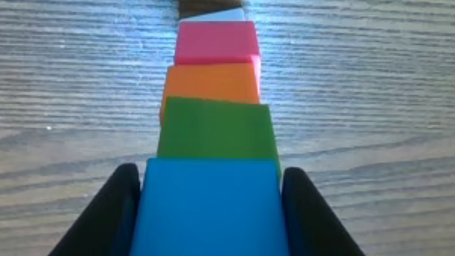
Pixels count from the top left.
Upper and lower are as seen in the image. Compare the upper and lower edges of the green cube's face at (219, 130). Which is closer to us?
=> the lower edge
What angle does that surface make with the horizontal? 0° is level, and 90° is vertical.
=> 84°
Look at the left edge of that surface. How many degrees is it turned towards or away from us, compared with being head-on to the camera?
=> away from us by 3°
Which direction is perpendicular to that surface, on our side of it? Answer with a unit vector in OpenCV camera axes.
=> (-0.03, -0.75, -0.67)
